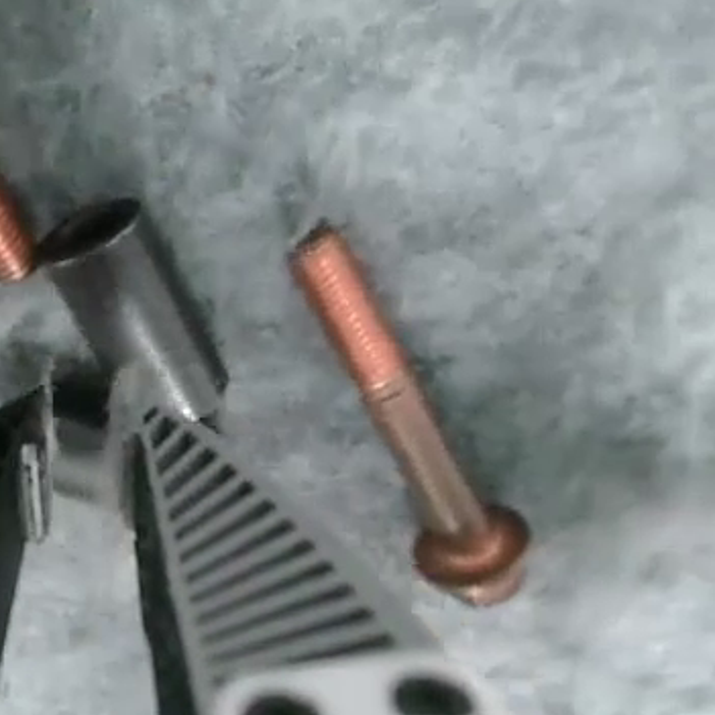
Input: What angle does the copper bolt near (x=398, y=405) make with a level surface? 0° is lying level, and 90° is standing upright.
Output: 2°
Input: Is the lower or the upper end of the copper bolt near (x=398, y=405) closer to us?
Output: upper
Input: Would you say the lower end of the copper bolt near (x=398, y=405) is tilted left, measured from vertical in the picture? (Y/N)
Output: N
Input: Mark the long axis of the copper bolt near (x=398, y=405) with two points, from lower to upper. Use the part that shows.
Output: (x=499, y=602) and (x=307, y=230)
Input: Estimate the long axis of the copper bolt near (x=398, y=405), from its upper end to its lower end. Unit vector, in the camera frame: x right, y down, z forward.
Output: (0.38, 0.78, 0.49)
